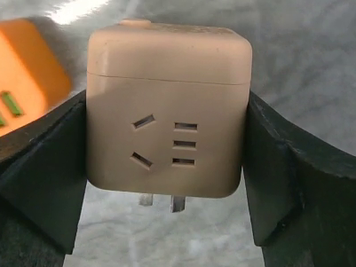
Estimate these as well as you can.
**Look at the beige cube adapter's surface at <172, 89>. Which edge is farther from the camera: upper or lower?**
lower

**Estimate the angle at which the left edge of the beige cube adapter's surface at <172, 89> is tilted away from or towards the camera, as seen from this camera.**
away by 2°

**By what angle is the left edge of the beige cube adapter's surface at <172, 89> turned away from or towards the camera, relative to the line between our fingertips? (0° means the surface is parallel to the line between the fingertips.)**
away by 1°

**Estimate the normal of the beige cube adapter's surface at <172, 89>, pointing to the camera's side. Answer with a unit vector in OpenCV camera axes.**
x=-0.03, y=0.31, z=-0.95

